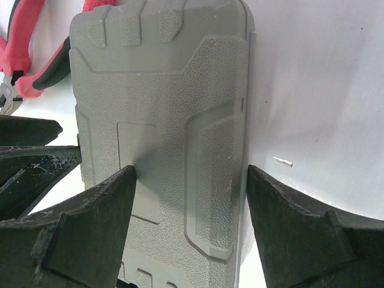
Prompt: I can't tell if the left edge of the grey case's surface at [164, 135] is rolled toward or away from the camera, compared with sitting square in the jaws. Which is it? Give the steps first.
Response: Normal (right, down, forward): [-0.42, 0.21, -0.88]
Line between the fingertips: [1.00, 0.00, 0.00]
Result: Away.

